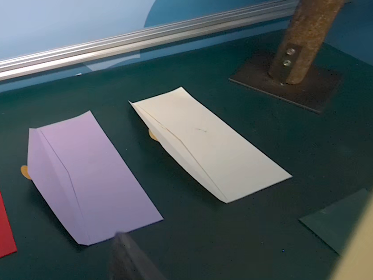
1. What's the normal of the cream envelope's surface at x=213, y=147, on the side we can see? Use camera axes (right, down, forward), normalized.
[0.23, -0.69, -0.69]
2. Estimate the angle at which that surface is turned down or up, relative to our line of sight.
Up by 45°
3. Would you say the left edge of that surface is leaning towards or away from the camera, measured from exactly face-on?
Towards
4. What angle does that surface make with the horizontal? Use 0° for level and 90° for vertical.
1°
